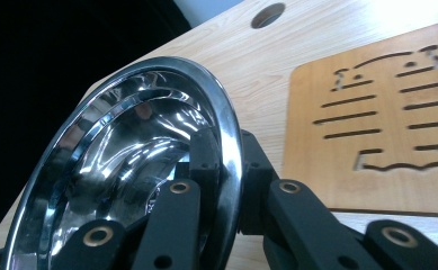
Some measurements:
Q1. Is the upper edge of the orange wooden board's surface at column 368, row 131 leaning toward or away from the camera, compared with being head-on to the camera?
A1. Away

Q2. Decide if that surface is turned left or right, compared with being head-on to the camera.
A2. Left

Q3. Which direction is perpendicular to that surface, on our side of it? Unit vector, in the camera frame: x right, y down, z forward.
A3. x=-0.53, y=-0.55, z=-0.65

